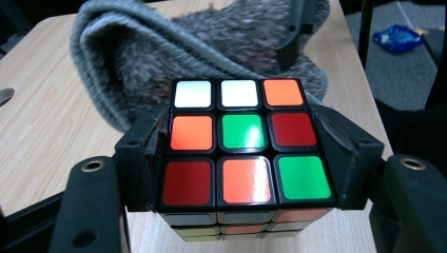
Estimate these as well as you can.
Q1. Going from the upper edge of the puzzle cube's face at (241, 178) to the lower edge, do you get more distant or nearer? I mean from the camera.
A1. nearer

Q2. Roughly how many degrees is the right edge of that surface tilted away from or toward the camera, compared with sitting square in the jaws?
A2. toward by 1 degree

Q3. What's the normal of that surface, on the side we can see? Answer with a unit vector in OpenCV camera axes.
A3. [-0.02, -0.57, -0.82]

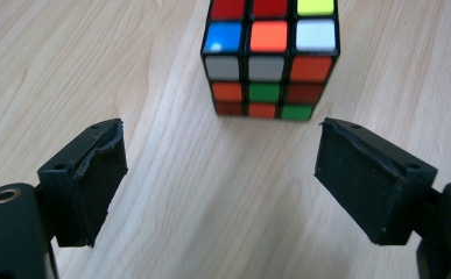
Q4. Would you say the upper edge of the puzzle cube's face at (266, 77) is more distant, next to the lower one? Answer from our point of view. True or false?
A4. false

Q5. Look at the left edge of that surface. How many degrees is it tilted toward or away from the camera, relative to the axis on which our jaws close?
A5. away by 10 degrees

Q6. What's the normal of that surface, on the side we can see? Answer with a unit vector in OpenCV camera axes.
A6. [-0.15, 0.91, -0.38]

